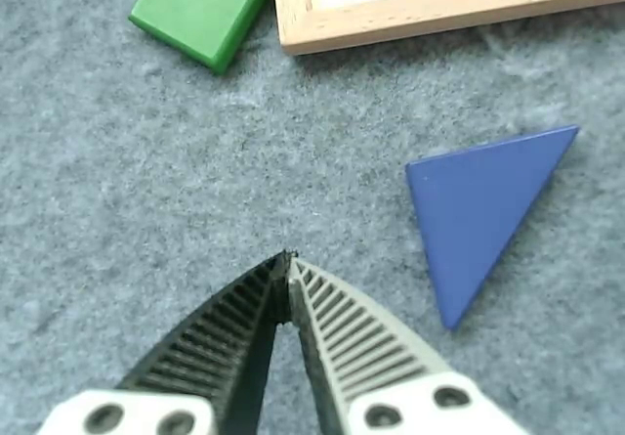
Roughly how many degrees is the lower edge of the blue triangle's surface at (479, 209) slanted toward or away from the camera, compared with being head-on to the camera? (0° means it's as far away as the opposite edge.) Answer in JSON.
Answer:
{"direction": "toward", "degrees": 2}
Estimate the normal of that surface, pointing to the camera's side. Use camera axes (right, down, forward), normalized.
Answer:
[-0.16, -0.01, -0.99]
